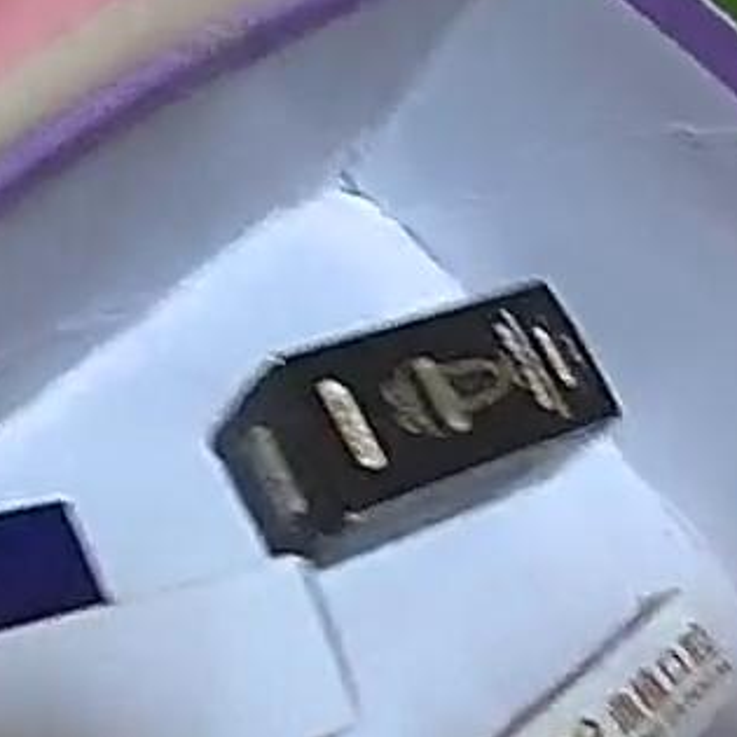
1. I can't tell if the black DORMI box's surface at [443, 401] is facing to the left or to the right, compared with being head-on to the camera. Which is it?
To the right.
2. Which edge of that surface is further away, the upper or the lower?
The upper edge.
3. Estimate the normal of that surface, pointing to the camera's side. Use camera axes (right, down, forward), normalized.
(0.46, -0.44, -0.77)
